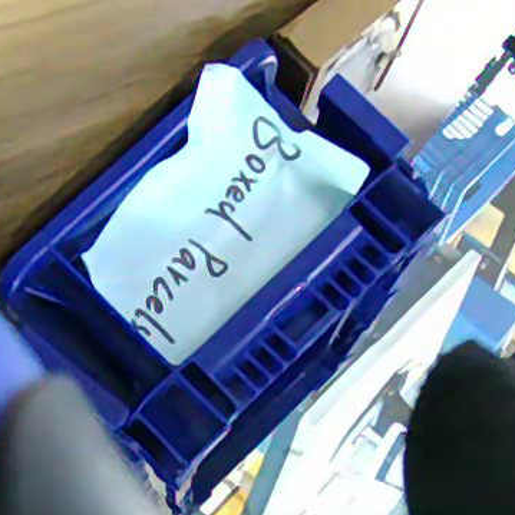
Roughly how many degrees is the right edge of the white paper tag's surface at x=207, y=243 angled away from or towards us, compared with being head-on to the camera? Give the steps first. Normal (right, down, forward): (0.11, -0.37, -0.92)
Result: away by 3 degrees
